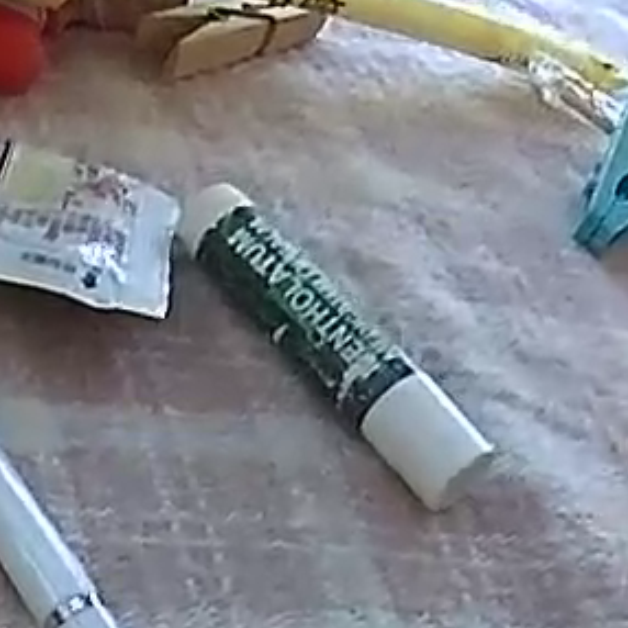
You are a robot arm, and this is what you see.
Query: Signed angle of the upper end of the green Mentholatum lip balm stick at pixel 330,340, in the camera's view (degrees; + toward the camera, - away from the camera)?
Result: -22
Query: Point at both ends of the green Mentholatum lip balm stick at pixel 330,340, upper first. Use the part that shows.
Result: 186,203 and 466,484
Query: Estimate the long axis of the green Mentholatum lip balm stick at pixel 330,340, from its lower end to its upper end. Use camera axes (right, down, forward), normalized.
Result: (-0.65, -0.65, 0.39)
